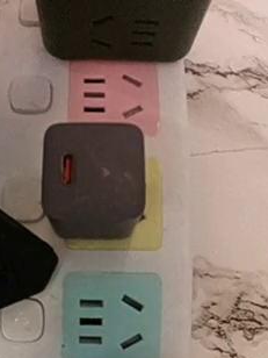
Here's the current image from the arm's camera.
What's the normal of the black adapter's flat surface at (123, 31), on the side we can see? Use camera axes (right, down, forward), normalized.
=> (0.02, 0.96, -0.27)
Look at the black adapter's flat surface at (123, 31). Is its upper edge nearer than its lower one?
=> Yes
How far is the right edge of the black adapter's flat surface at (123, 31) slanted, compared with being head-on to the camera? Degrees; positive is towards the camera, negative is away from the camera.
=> -3
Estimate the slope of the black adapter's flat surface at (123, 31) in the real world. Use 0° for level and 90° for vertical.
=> 89°
